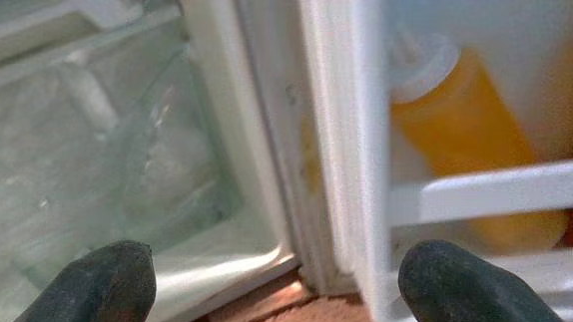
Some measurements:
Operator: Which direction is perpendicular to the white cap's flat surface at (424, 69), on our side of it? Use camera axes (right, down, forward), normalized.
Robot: (-0.16, -0.45, -0.88)
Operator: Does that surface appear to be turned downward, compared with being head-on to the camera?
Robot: No
